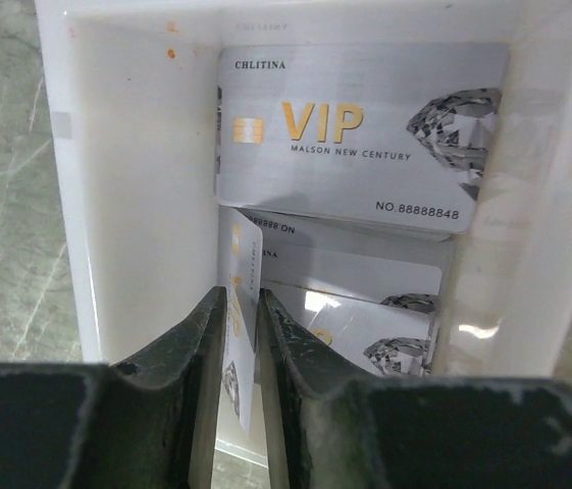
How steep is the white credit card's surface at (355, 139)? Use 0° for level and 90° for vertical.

4°

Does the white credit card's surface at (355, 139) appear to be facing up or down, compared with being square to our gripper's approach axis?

up

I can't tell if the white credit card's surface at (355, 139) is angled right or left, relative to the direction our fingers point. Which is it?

left

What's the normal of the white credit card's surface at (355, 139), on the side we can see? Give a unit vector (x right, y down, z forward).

[-0.30, 0.24, -0.92]

